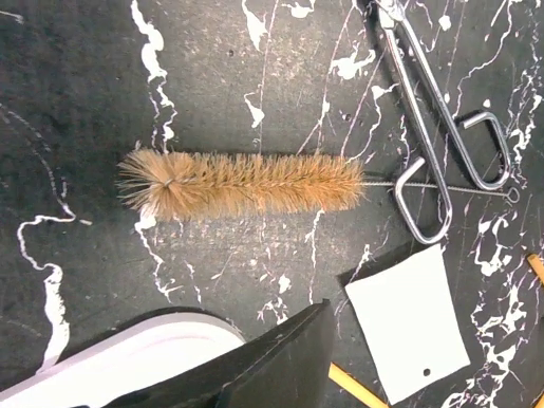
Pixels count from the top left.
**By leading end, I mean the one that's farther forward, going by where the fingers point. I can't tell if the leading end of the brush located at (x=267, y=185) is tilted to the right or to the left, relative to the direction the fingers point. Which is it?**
To the right.

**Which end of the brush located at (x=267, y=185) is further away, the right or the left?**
The right end.

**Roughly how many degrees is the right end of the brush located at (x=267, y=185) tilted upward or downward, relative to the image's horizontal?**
2 degrees upward.

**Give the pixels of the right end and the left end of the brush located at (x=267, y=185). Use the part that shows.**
(x=392, y=181) and (x=119, y=189)

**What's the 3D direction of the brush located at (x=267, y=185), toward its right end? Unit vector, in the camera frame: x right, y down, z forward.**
(0.95, -0.07, 0.29)

